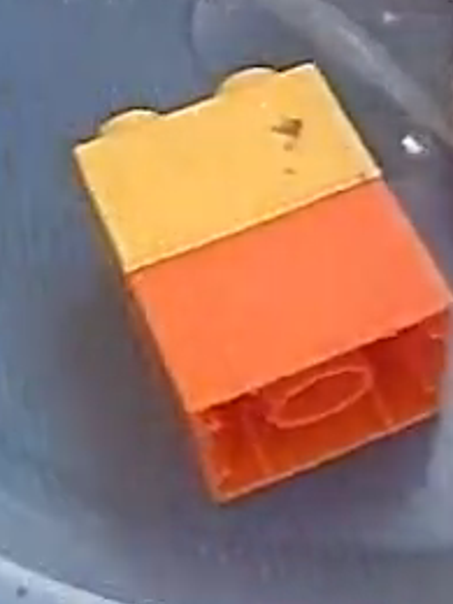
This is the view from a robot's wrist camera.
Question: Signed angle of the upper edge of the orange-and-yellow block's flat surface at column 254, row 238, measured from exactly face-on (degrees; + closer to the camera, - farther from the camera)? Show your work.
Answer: Normal (right, down, forward): x=-0.07, y=-0.45, z=-0.89
Result: -30

